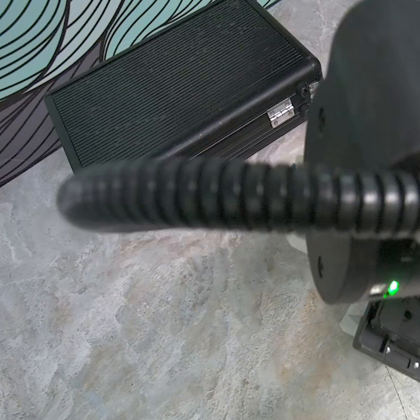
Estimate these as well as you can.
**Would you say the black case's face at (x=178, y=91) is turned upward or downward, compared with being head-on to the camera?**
up

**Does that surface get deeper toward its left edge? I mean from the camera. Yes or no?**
yes

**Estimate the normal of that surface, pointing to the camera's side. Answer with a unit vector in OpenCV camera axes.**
[-0.46, -0.52, -0.72]

